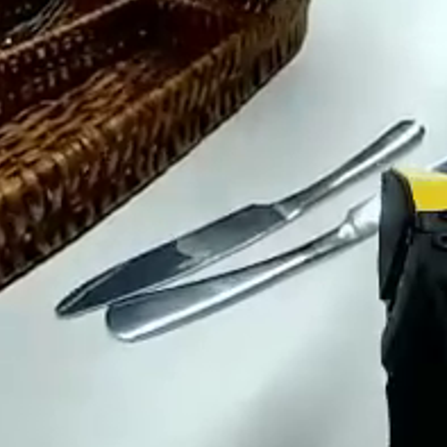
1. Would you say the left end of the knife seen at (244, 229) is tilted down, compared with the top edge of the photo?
yep
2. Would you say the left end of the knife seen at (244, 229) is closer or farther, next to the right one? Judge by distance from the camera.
closer
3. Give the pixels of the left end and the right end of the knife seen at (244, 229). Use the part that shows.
(53, 301) and (421, 124)
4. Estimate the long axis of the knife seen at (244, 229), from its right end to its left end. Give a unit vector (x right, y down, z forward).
x=-0.83, y=0.37, z=-0.41
